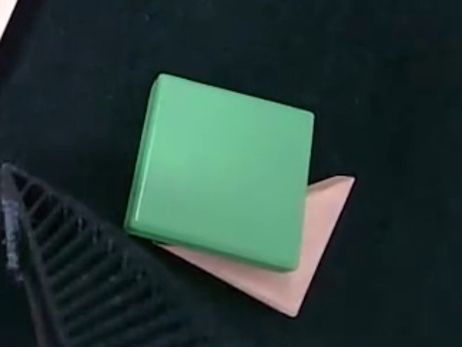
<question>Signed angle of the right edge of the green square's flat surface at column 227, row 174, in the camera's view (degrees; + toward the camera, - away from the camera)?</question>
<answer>-21</answer>
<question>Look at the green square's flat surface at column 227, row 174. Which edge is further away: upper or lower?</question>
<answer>Upper.</answer>
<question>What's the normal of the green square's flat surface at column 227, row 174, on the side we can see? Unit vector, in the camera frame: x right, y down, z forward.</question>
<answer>x=0.36, y=-0.19, z=-0.92</answer>
